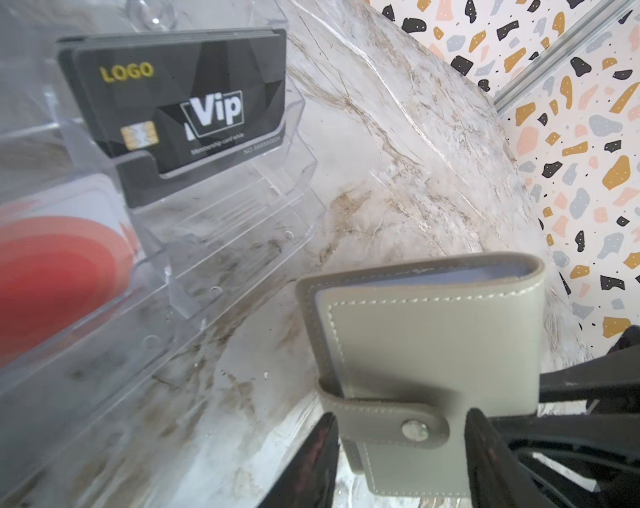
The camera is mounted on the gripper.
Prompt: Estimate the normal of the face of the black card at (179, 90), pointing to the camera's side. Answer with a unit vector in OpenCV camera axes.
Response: x=0.81, y=0.48, z=-0.35

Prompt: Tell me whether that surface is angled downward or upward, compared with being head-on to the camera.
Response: down

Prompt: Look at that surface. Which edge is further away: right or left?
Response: right

